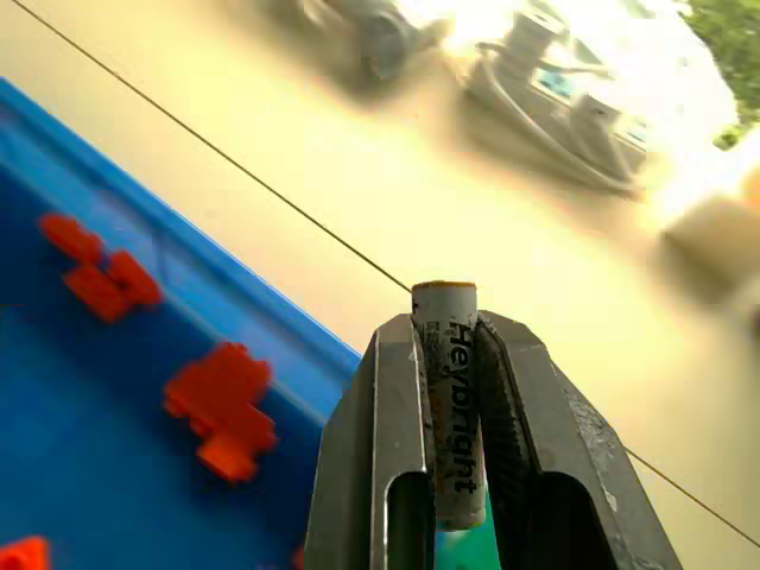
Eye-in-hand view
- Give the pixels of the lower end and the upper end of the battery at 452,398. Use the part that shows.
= 466,530 and 440,281
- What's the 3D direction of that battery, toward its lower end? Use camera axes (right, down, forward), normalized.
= [0.09, 0.99, -0.14]
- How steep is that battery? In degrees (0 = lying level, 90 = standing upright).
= 20°
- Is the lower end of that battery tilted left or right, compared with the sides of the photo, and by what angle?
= 6° right
